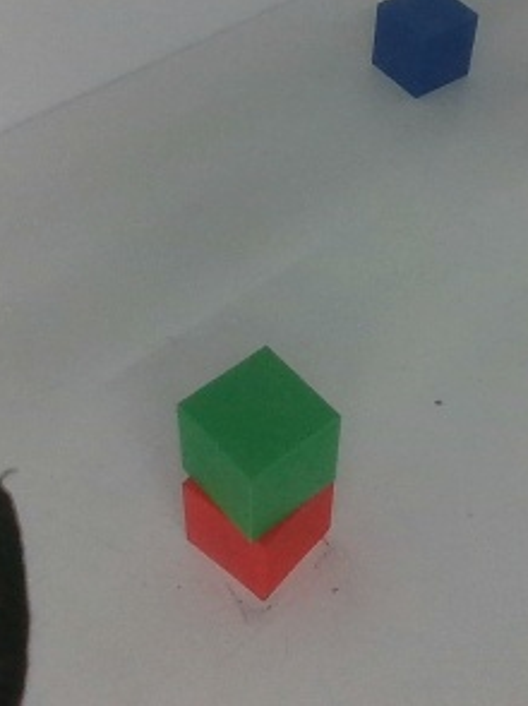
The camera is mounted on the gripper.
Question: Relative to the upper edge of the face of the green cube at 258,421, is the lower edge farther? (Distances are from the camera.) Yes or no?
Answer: no

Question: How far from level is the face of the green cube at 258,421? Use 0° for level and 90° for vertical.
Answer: 4°

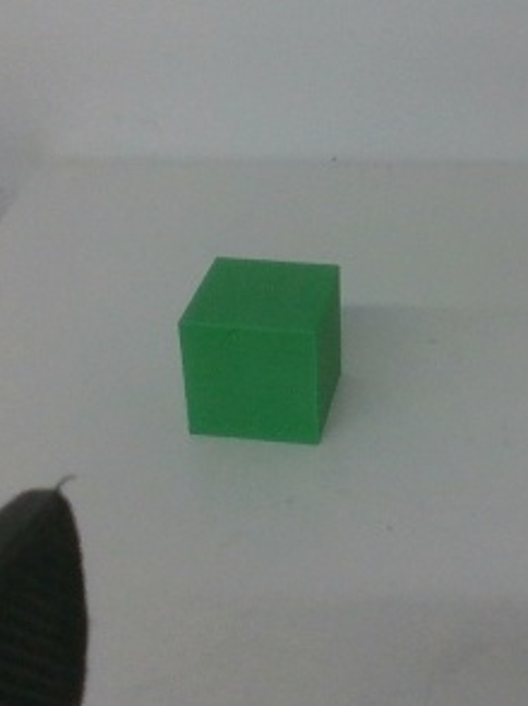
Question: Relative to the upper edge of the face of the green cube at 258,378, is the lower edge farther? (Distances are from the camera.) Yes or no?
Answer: yes

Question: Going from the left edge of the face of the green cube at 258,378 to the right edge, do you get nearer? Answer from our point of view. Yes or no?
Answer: yes

